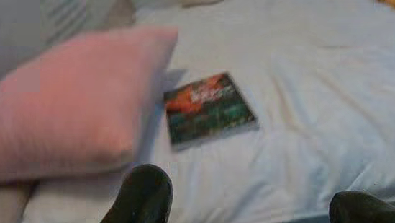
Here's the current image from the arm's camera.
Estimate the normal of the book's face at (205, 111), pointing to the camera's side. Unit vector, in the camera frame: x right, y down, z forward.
x=-0.26, y=-0.84, z=-0.48
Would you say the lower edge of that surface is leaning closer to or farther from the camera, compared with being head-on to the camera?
Closer to the camera.
